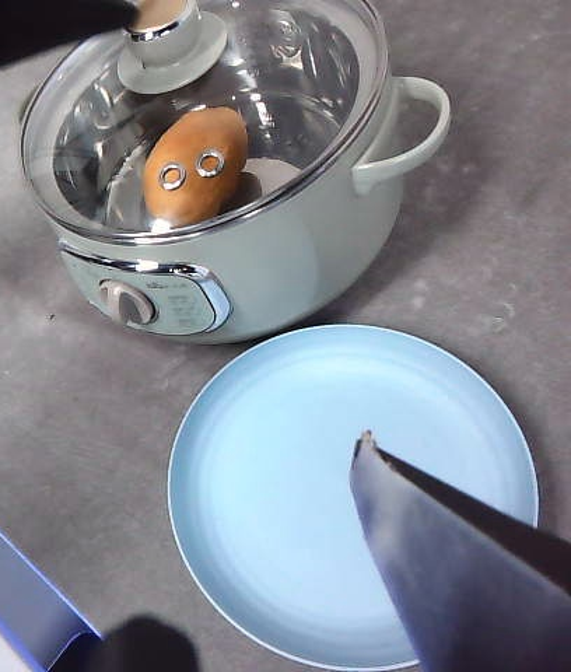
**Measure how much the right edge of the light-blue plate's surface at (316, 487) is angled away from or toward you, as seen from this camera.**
7 degrees toward

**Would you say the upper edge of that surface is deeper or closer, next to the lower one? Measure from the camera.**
deeper

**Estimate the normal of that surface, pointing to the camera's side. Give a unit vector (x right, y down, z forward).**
[-0.16, -0.48, -0.86]

